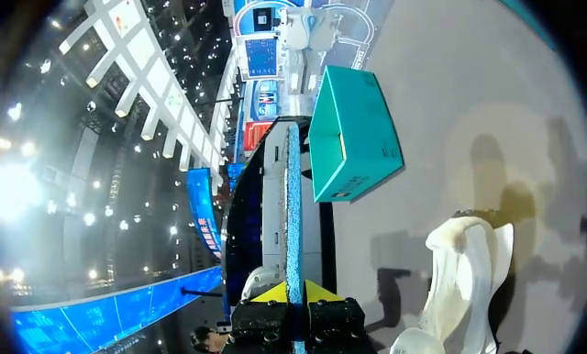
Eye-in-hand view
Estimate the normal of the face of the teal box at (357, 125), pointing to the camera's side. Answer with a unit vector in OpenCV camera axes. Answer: (0.10, -0.34, -0.93)
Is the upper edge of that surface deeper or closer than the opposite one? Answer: Deeper
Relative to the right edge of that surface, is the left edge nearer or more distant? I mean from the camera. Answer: Nearer
